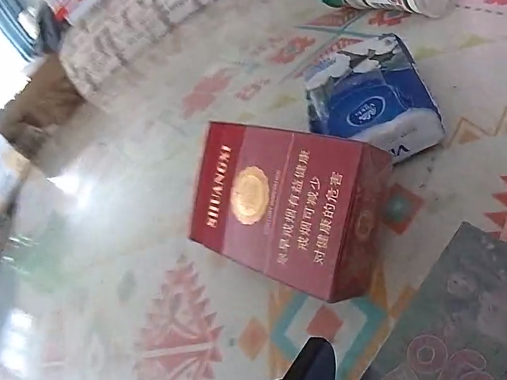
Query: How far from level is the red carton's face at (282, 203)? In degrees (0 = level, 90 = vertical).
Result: 27 deg
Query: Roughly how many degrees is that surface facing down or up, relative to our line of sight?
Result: up by 6 deg
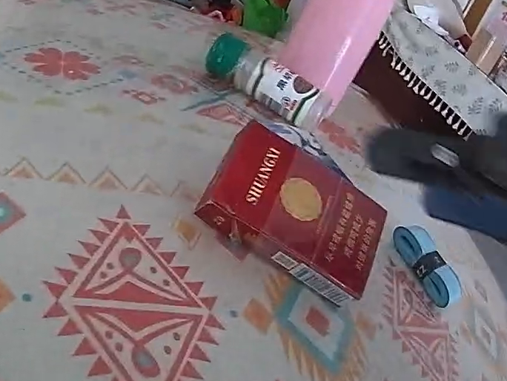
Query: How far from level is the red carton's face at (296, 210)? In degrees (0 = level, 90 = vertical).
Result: 27 deg
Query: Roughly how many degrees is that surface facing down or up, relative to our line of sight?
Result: up by 25 deg
